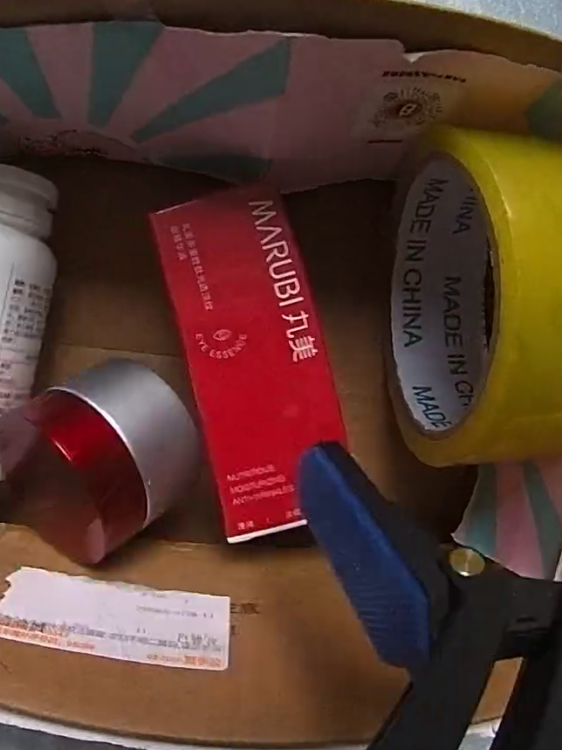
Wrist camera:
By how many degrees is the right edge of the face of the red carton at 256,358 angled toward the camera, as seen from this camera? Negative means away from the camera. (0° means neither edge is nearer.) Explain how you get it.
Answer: Normal (right, down, forward): x=0.08, y=0.04, z=-1.00
Result: -2
